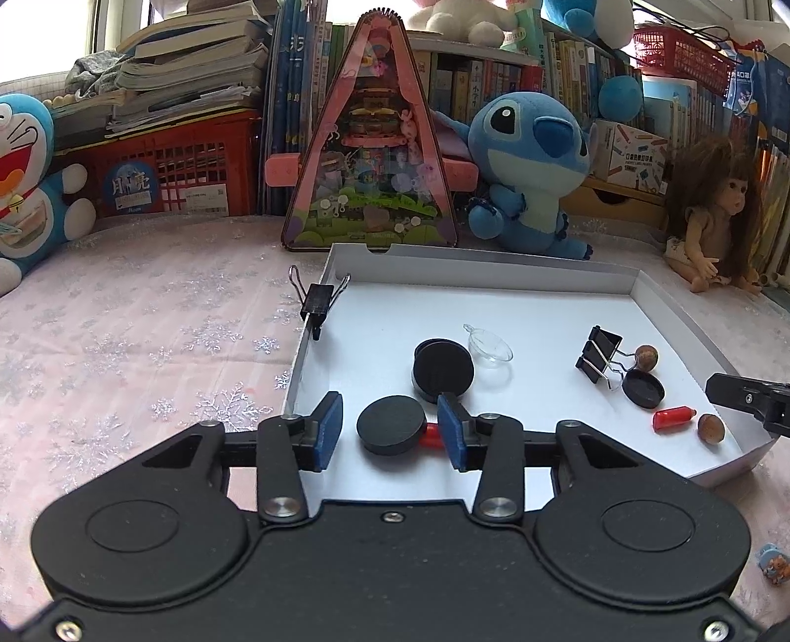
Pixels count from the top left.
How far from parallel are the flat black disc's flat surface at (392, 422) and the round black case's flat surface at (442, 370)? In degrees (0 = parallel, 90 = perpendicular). 33°
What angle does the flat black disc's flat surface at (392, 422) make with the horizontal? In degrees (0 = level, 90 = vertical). 12°
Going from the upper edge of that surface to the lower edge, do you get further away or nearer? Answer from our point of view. nearer
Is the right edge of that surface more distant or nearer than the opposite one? nearer
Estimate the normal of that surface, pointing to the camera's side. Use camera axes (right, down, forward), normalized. [-0.13, -0.82, -0.56]
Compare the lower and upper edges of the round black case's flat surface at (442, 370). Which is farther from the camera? the upper edge
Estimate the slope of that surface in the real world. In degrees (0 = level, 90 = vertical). 31°
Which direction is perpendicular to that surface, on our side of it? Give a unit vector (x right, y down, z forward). [0.02, -0.41, -0.91]
